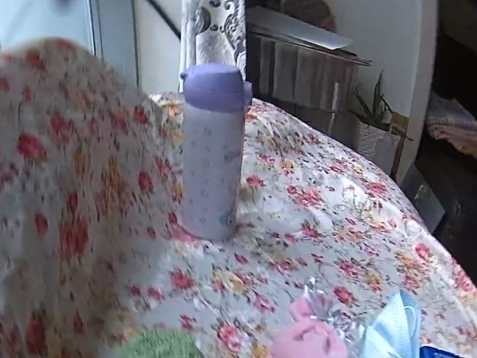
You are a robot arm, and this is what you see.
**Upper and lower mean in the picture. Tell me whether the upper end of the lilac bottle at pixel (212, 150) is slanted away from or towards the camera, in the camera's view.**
Towards the camera.

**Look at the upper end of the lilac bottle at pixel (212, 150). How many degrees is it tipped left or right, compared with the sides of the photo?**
Right by 3°.

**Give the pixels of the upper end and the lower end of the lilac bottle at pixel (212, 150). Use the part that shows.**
(213, 63) and (205, 238)

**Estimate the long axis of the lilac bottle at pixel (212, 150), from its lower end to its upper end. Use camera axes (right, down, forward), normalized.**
x=0.14, y=-0.91, z=-0.38

